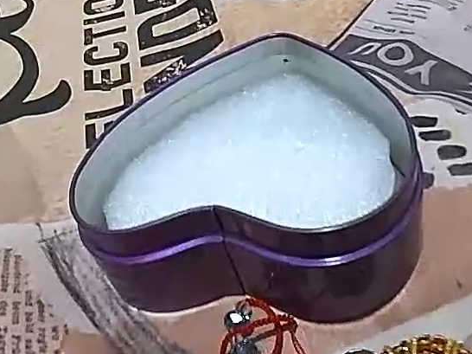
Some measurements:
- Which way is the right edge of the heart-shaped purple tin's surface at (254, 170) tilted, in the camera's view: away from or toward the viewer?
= toward
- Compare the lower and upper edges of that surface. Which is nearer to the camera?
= lower
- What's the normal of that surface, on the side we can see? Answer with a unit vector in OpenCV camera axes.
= [-0.27, -0.71, -0.65]
